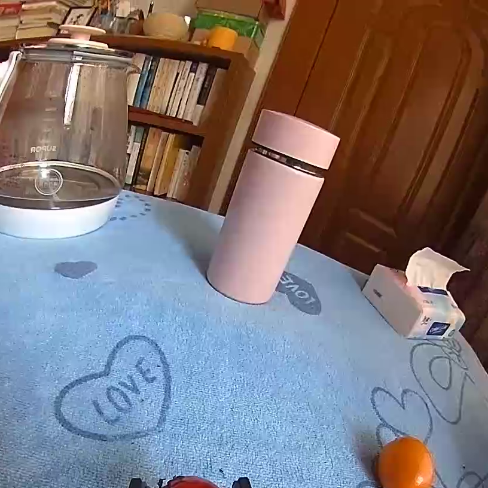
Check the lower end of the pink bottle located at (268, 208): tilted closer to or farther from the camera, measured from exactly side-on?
Farther.

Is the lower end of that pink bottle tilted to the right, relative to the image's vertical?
No.

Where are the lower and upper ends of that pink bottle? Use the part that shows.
(236, 301) and (300, 118)

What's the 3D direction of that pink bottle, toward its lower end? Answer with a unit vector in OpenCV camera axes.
[-0.30, 0.89, 0.35]

